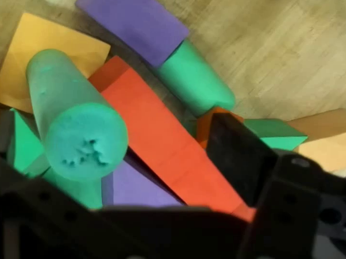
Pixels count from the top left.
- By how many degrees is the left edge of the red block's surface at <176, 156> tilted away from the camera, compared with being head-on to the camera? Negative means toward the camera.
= -27
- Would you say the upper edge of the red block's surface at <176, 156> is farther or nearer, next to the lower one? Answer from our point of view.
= Nearer
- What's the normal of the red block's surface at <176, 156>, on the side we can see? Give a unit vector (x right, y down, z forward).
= [0.40, 0.42, -0.82]
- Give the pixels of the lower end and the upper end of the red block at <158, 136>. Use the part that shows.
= <223, 218> and <103, 65>
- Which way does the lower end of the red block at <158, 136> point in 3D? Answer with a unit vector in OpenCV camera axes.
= [0.48, 0.68, 0.56]
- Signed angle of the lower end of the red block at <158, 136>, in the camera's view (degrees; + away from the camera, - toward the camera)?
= 36
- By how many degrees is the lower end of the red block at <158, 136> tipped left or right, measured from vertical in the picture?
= Right by 38 deg
